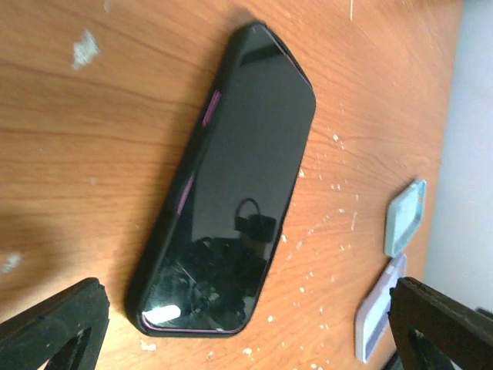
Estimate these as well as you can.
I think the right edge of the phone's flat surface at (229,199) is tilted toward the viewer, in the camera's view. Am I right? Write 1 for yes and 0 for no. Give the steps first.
Normal (right, down, forward): x=0.74, y=0.11, z=-0.67
Result: 0

